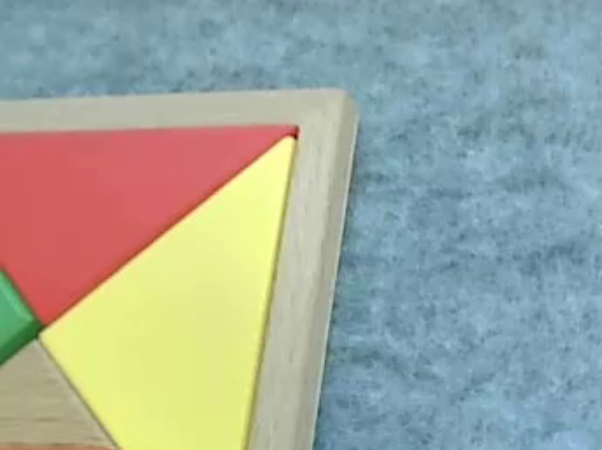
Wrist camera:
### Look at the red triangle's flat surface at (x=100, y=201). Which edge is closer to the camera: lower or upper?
Lower

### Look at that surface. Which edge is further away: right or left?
Left

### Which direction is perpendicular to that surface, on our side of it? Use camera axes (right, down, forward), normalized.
x=-0.38, y=-0.50, z=-0.78

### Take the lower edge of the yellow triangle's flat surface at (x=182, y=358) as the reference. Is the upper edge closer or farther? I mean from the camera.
Farther

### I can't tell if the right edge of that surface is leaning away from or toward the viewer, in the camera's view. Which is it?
Toward

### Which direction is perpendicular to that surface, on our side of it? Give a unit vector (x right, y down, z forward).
x=-0.37, y=-0.50, z=-0.79

